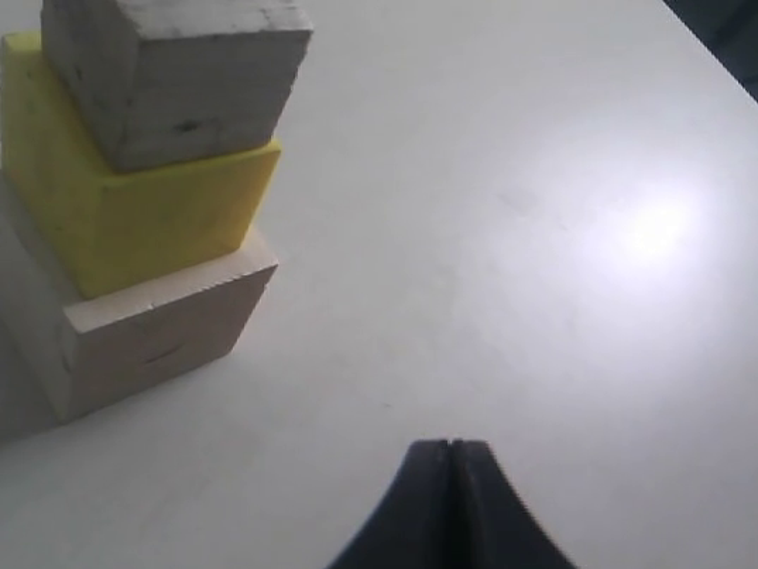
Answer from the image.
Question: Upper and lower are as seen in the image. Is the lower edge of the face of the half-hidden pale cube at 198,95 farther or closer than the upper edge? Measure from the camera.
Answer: Farther.

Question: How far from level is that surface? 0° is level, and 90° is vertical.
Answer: 89 degrees.

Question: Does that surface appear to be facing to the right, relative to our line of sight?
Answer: Yes.

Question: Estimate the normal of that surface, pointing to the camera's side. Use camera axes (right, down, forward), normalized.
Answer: (0.53, 0.80, -0.29)

